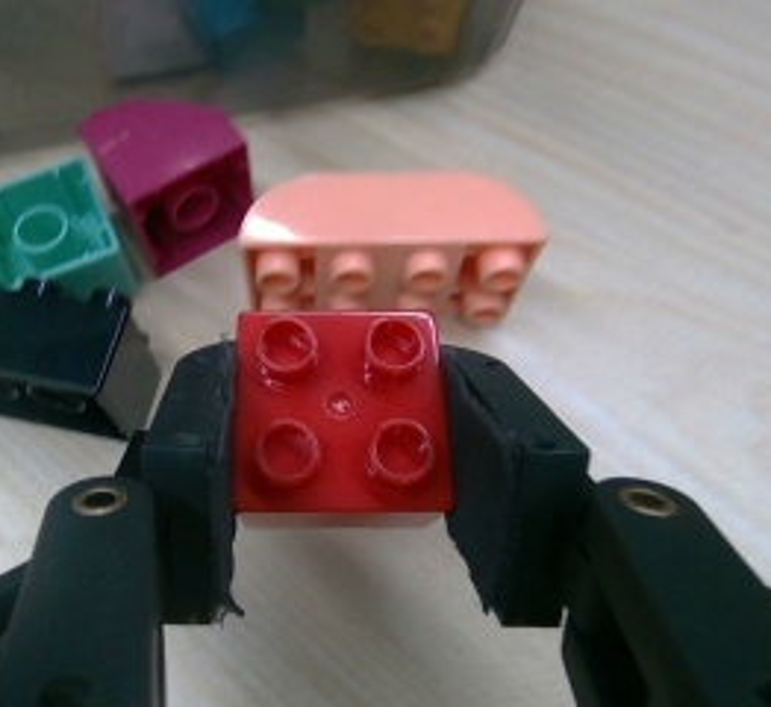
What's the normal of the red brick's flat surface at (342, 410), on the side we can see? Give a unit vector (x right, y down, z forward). [0.11, -0.41, -0.91]
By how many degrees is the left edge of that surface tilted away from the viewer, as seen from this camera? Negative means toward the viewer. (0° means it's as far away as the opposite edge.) -3
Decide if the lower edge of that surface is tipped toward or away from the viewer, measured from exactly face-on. toward
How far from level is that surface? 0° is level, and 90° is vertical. 3°
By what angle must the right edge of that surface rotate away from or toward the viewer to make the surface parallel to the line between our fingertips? turn it 2° away from the viewer
